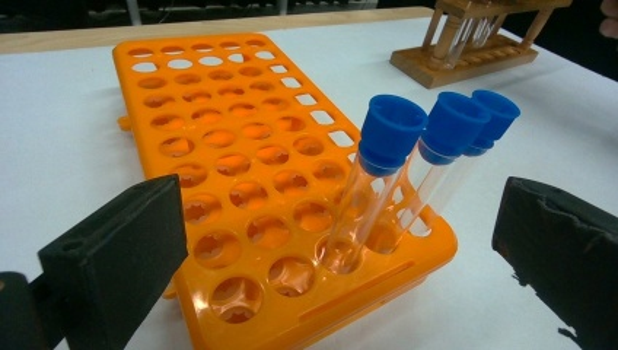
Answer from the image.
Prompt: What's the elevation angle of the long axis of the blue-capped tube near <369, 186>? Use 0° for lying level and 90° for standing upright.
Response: 86 deg

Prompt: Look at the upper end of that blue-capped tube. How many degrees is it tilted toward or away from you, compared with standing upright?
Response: 4 deg toward

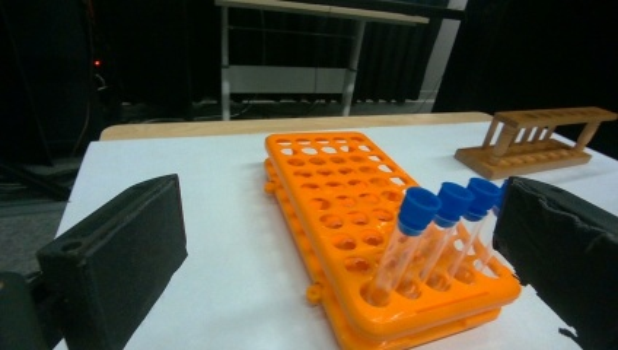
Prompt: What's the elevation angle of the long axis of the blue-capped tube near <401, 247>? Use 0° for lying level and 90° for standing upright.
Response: 82 deg

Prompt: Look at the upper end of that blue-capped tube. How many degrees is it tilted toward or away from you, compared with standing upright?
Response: 8 deg toward

